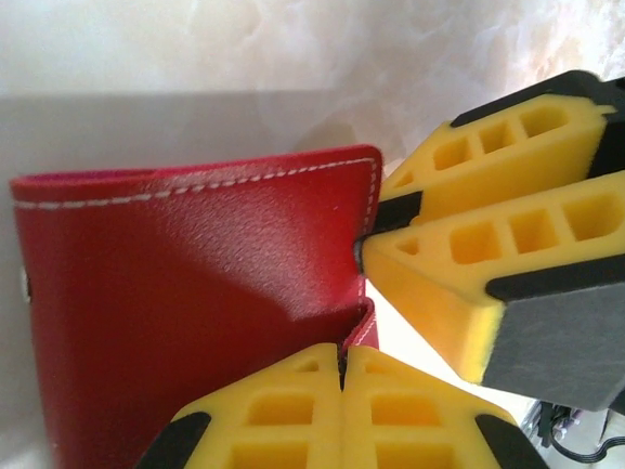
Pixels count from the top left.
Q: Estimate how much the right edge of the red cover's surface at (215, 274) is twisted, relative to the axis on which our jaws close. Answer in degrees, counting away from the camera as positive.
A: 42
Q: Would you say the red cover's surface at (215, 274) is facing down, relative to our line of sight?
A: Yes.
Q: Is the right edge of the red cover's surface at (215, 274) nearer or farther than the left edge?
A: Farther.
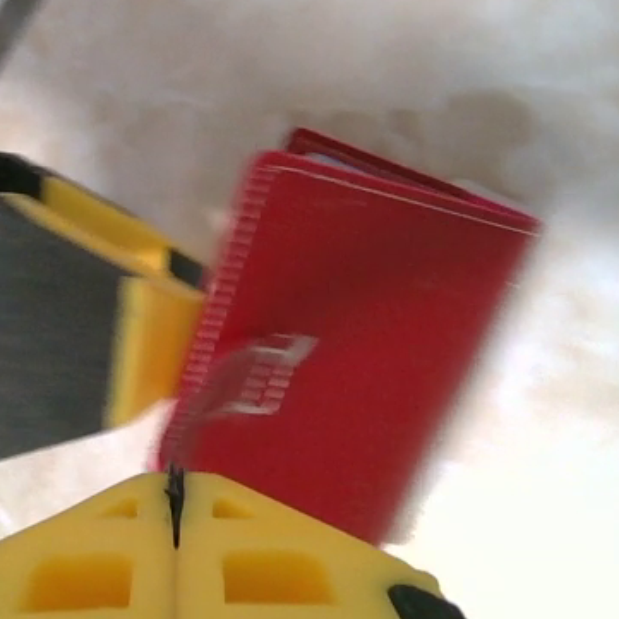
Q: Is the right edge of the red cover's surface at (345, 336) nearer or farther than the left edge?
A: Farther.
